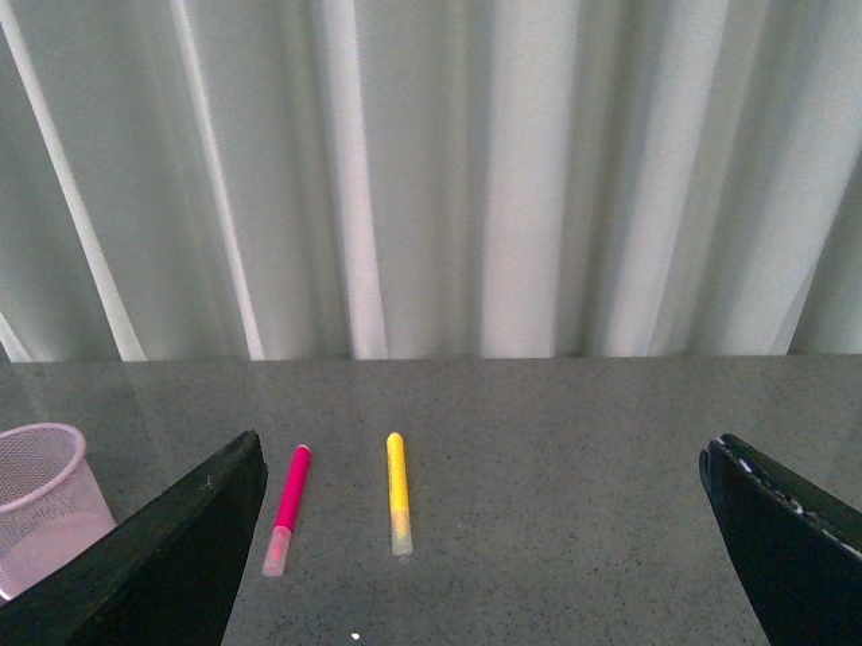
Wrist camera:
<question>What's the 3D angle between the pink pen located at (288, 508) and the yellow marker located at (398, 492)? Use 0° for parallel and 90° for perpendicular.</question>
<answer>6°</answer>
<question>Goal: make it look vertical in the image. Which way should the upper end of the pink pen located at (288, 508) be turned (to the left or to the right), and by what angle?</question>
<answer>turn it 15° to the left</answer>
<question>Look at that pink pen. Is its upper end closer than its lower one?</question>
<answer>no</answer>
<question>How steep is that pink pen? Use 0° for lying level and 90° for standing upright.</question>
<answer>4°</answer>
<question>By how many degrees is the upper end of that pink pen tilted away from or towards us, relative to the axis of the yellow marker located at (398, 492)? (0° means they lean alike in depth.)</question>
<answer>1° towards us</answer>
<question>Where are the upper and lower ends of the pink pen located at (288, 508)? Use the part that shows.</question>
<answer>(305, 445) and (270, 576)</answer>
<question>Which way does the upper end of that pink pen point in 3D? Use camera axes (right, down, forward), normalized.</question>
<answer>x=-0.01, y=-0.52, z=0.86</answer>
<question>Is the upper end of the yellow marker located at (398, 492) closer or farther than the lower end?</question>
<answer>farther</answer>
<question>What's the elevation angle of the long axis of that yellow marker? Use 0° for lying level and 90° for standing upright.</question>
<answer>4°</answer>
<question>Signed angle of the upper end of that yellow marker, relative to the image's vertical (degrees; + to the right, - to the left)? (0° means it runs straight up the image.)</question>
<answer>-4</answer>
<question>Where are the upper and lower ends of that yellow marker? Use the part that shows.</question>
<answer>(394, 432) and (402, 555)</answer>
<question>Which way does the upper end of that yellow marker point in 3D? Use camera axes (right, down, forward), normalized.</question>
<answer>x=-0.11, y=-0.52, z=0.84</answer>
